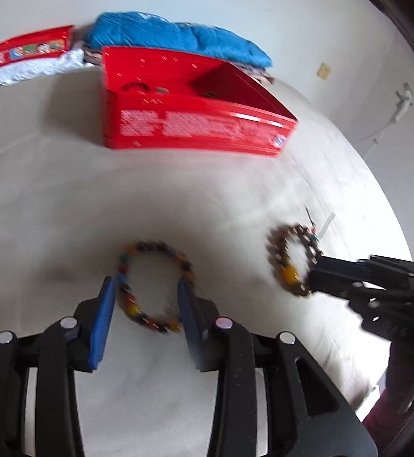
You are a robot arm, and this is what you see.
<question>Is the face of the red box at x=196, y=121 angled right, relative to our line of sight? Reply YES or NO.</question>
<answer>YES</answer>
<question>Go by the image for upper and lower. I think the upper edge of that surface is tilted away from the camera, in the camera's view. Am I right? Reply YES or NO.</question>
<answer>NO</answer>
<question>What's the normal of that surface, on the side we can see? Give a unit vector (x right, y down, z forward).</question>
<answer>[0.31, 0.84, -0.44]</answer>
